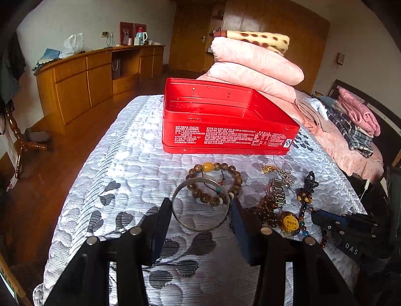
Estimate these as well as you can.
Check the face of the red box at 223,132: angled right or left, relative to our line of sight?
Right.
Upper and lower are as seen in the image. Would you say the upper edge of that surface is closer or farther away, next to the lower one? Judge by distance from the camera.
Closer.
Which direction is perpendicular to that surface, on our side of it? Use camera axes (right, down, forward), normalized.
[0.17, 0.63, -0.76]
